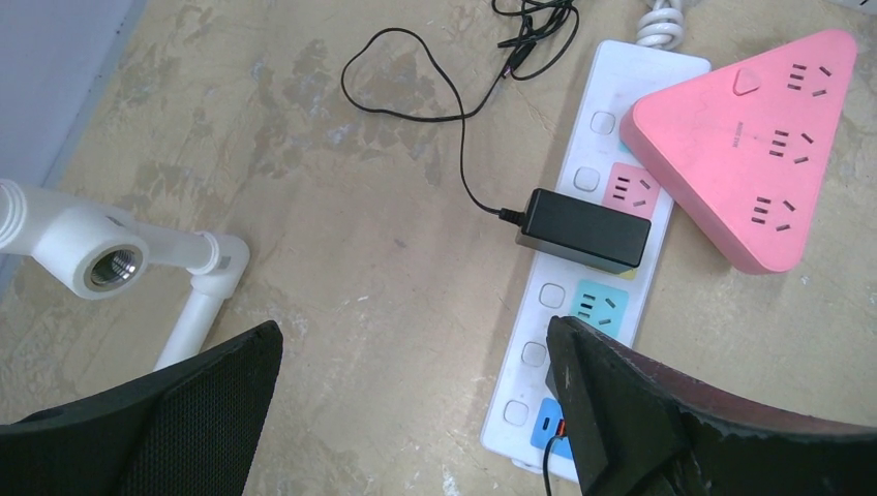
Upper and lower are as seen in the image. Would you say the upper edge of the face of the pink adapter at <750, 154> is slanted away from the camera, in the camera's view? Yes
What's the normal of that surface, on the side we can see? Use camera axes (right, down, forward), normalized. x=-0.14, y=-0.08, z=-0.99
